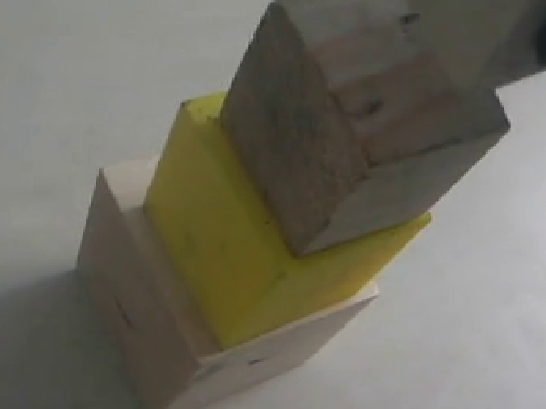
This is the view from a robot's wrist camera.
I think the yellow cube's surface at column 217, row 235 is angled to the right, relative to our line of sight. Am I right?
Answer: No
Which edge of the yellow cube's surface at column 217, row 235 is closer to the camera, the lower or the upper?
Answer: The upper edge
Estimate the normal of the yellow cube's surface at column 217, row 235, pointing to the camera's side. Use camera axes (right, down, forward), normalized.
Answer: x=-0.81, y=0.26, z=-0.53
